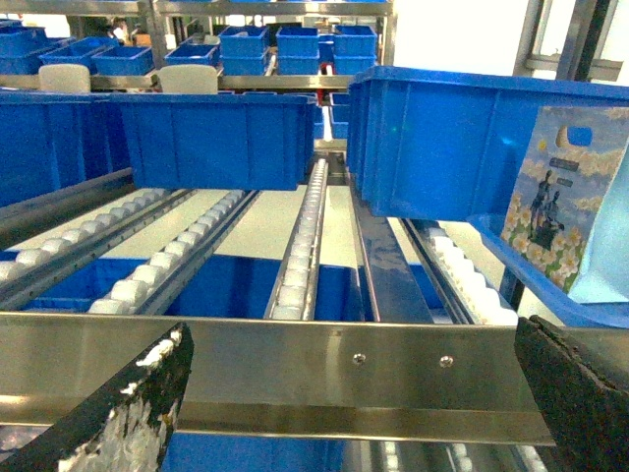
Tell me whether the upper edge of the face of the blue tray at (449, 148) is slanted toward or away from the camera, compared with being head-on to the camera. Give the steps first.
Normal (right, down, forward): (-0.02, 0.37, -0.93)
Result: Toward
